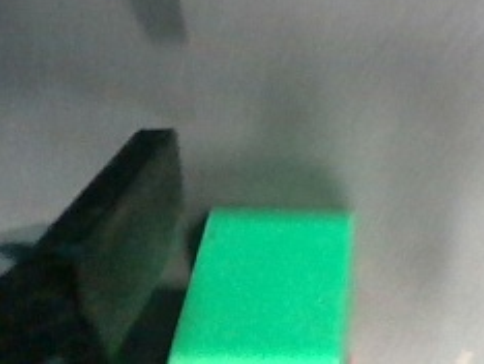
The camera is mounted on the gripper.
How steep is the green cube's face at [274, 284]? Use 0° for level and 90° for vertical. 90 degrees.
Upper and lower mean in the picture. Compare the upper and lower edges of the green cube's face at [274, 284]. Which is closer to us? The lower edge.
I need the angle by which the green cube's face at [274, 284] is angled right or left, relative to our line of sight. Left by 2 degrees.
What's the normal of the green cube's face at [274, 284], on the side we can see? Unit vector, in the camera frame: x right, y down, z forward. x=-0.06, y=-0.59, z=-0.80
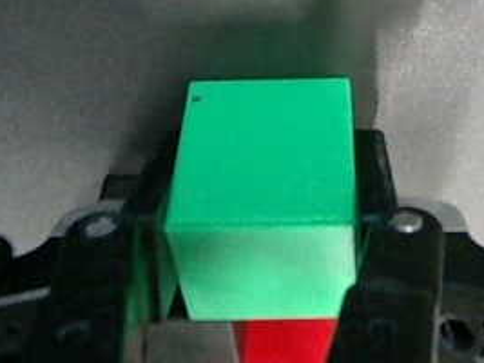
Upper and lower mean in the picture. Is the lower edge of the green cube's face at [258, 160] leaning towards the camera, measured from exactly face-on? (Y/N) Y
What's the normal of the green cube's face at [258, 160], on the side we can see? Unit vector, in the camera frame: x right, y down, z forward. x=-0.09, y=-0.61, z=-0.79
